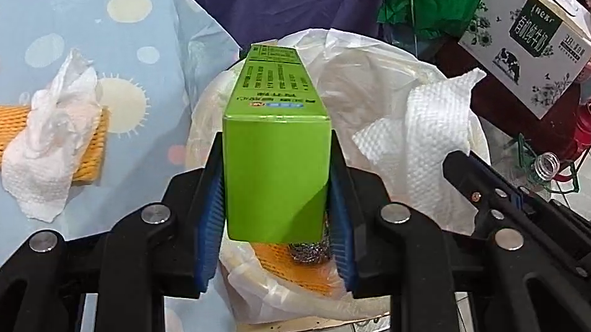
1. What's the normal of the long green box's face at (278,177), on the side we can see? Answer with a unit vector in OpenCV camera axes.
(0.04, 0.34, -0.94)
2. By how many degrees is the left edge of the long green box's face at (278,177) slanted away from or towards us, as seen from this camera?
0 degrees
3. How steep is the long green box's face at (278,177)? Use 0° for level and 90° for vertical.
47 degrees
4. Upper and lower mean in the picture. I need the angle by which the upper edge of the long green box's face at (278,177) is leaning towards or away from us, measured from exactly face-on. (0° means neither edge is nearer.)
Towards by 22 degrees
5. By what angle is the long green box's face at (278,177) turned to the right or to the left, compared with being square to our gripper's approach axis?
Left by 2 degrees
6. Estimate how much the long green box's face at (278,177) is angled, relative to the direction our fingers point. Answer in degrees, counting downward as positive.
-14
